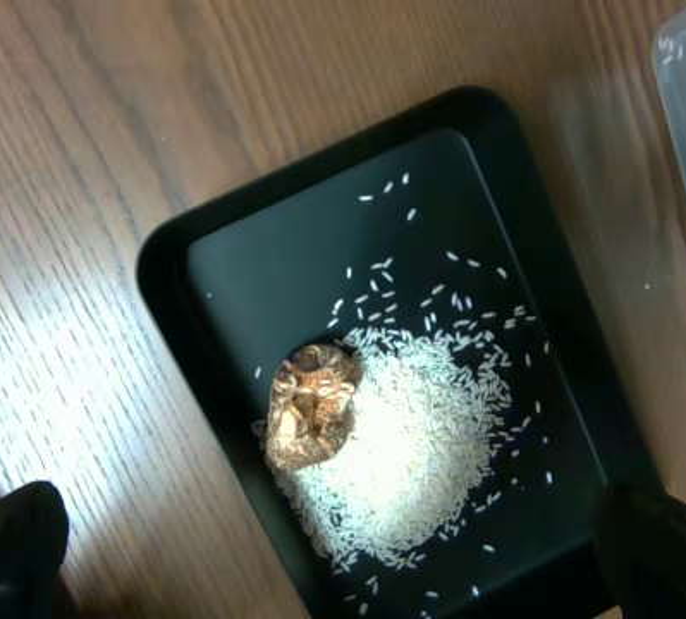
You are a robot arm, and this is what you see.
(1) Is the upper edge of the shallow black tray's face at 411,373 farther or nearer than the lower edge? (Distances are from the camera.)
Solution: nearer
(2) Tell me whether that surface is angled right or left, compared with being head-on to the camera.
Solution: right
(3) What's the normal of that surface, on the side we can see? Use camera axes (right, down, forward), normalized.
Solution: [0.14, 0.10, -0.99]
